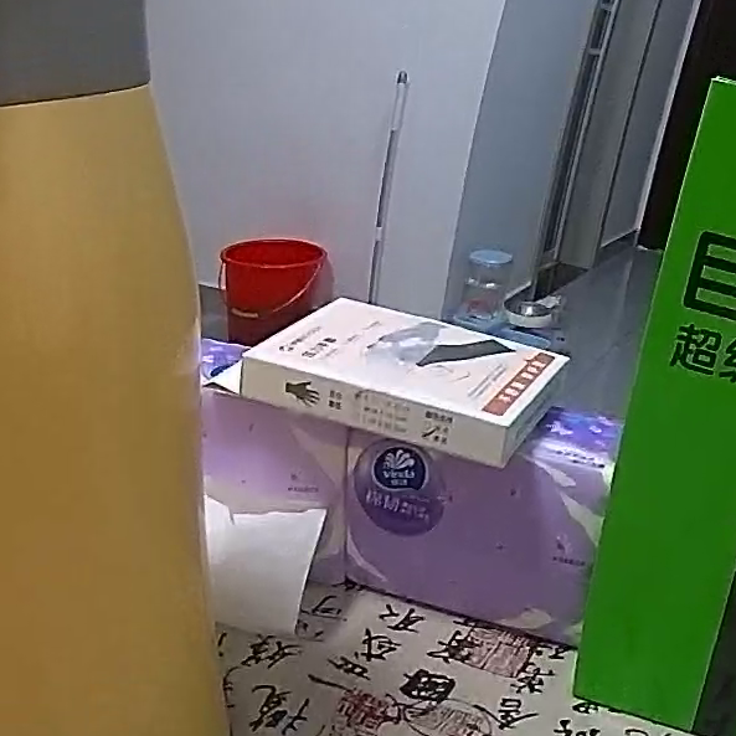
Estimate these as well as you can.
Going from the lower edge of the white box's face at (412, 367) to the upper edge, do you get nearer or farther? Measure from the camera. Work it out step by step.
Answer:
Normal (right, down, forward): x=0.08, y=-0.91, z=-0.40
Result: Farther.
